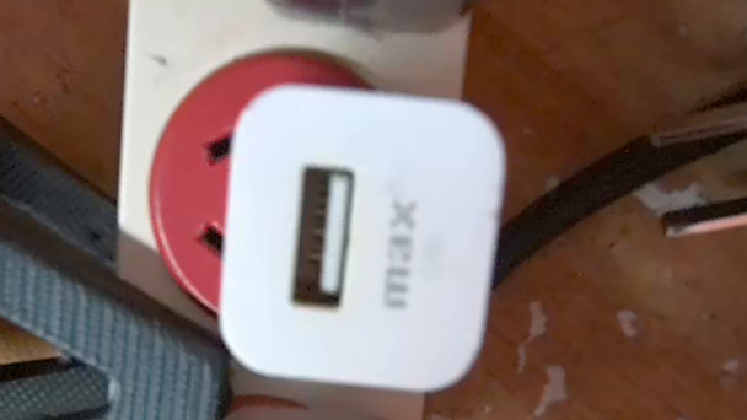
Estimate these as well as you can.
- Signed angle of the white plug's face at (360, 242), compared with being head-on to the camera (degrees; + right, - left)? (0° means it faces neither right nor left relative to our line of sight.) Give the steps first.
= Normal (right, down, forward): [0.00, 0.10, -1.00]
Result: -1
